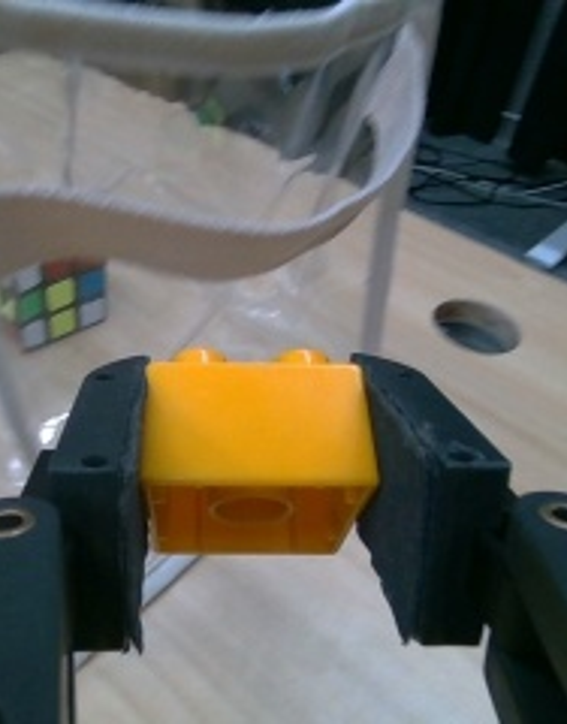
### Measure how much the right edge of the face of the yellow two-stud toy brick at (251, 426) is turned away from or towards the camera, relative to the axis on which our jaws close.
towards the camera by 2 degrees

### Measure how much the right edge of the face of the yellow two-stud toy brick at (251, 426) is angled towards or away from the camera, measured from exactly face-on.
away from the camera by 3 degrees

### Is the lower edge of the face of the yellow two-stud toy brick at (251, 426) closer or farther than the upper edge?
closer

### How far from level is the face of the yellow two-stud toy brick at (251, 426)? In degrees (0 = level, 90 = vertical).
11 degrees

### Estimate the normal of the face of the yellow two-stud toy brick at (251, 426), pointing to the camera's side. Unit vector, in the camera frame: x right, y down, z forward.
(0.08, -0.59, -0.81)

